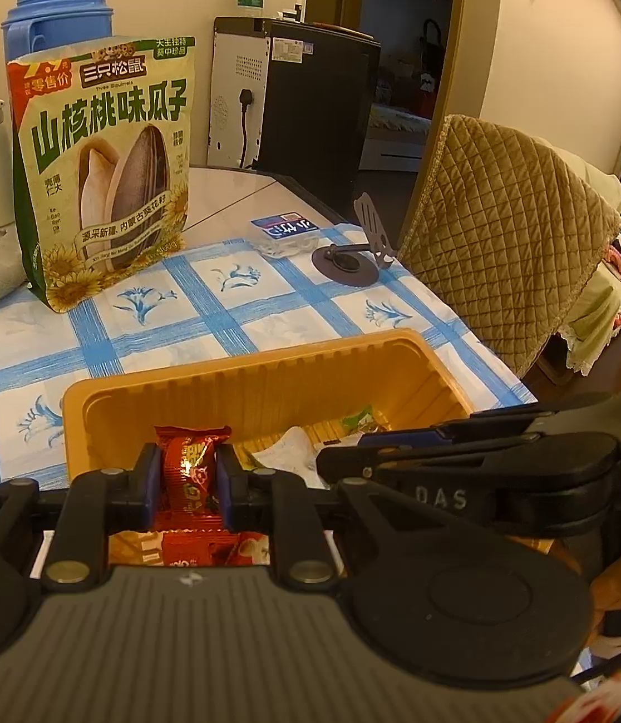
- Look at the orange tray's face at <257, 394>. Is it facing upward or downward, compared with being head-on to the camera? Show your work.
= Normal (right, down, forward): (0.48, 0.49, -0.72)
Result: down
